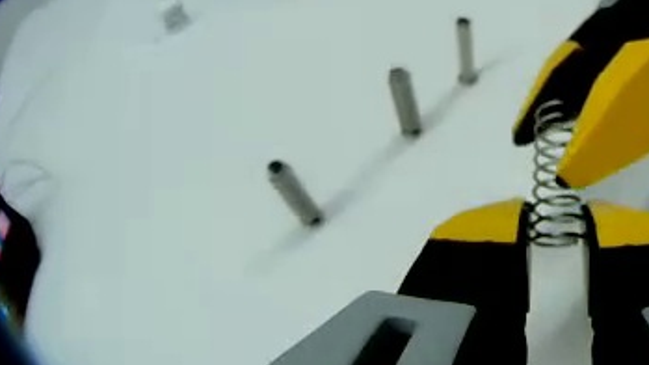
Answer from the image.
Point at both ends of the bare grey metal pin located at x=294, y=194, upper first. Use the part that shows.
x=271, y=161 and x=317, y=225
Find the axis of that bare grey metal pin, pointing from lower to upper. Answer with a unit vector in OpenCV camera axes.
[-0.34, -0.56, -0.76]
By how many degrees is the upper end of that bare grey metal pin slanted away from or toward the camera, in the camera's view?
49 deg toward the camera
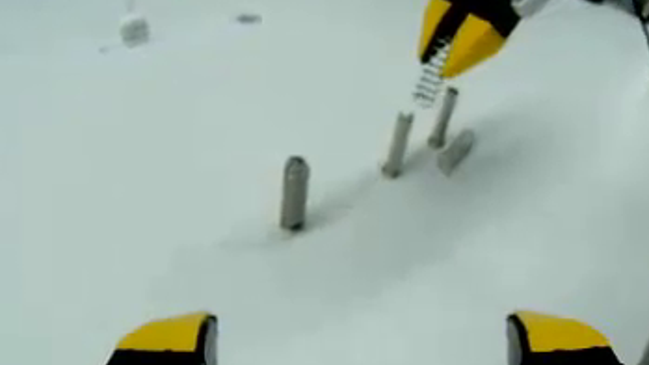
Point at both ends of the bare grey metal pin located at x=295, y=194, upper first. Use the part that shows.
x=298, y=157 and x=292, y=230
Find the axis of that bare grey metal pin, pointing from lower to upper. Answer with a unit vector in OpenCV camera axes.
[0.11, -0.73, -0.67]
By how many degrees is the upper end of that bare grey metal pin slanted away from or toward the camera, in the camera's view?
45 deg toward the camera
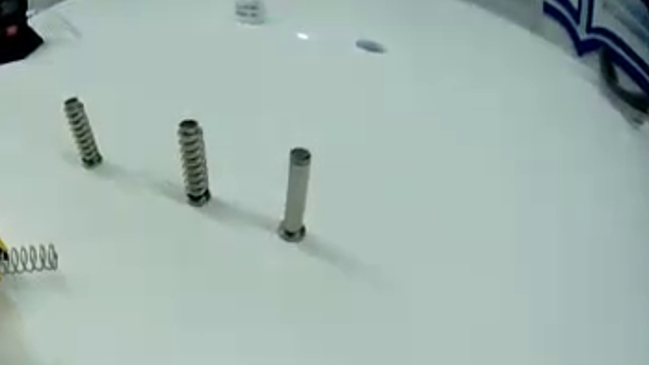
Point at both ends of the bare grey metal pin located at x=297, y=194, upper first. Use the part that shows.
x=301, y=148 and x=290, y=241
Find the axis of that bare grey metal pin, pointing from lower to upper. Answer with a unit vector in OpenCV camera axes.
[0.15, -0.75, -0.64]
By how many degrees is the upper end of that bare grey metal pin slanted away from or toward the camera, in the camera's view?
43 deg toward the camera
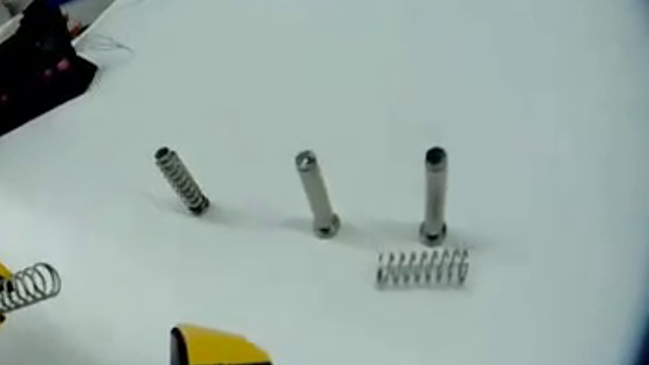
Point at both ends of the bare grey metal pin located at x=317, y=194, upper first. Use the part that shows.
x=301, y=151 and x=330, y=237
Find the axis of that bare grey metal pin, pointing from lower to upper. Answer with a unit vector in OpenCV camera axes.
[-0.23, -0.63, -0.75]
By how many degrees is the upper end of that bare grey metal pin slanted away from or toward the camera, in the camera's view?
50 deg toward the camera
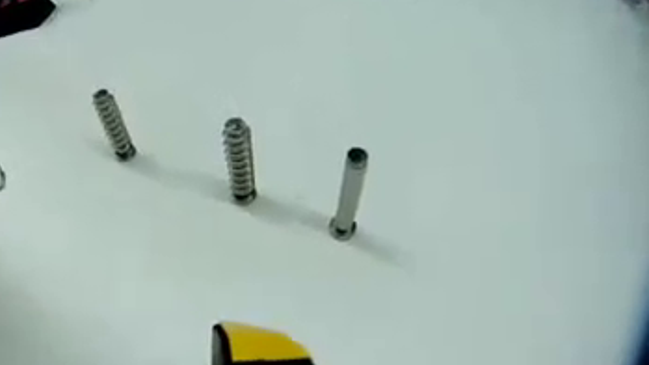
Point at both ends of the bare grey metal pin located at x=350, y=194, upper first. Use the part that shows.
x=359, y=147 and x=338, y=239
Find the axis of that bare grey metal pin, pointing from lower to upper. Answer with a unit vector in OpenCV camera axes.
[0.08, -0.64, -0.76]
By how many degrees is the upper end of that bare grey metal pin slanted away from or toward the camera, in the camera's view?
51 deg toward the camera
